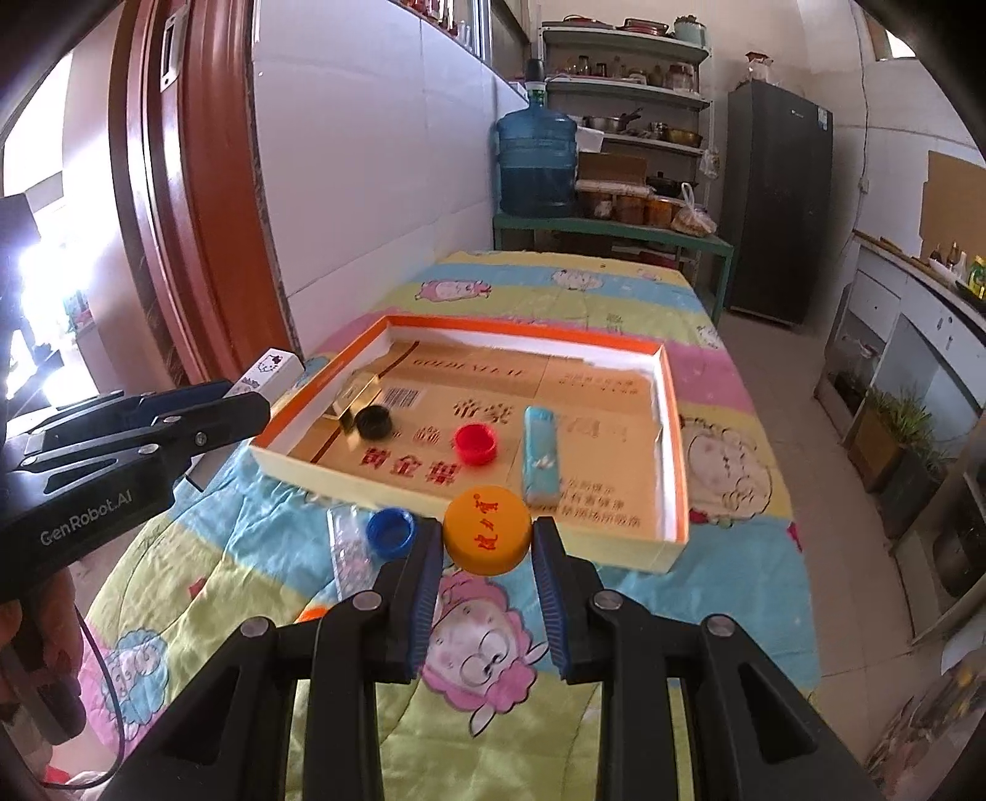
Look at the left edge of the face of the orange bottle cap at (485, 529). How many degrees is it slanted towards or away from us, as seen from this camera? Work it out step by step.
Normal (right, down, forward): [0.04, -0.67, -0.74]
Result: Towards us by 2°.

